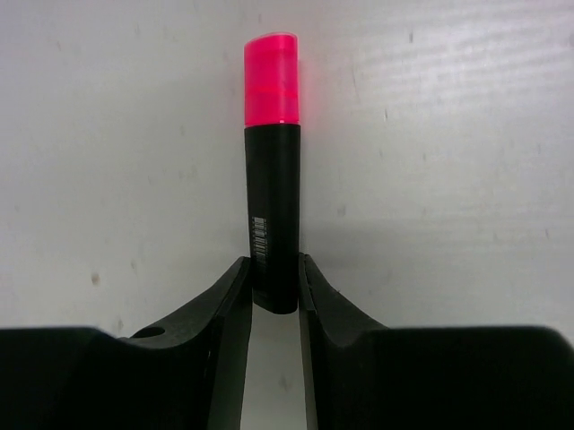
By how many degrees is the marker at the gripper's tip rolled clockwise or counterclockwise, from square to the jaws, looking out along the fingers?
counterclockwise by 1 degree

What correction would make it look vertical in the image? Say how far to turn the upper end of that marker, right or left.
turn it right by 2 degrees

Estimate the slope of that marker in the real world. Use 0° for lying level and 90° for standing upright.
1 degree

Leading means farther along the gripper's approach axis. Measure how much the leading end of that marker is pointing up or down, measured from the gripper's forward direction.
up by 48 degrees

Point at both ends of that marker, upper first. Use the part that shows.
(268, 33) and (276, 313)

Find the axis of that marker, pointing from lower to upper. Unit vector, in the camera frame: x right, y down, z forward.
[-0.03, -0.99, -0.13]

